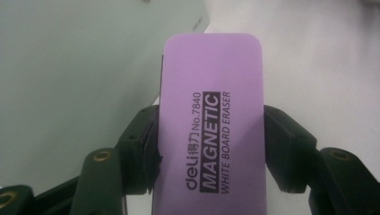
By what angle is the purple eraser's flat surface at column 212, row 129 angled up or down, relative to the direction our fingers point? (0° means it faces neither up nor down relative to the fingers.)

30° up

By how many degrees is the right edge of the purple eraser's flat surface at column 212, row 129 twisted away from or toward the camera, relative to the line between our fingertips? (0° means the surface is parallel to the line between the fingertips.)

3° toward

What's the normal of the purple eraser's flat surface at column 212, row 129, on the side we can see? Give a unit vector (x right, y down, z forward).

x=-0.05, y=-0.19, z=-0.98

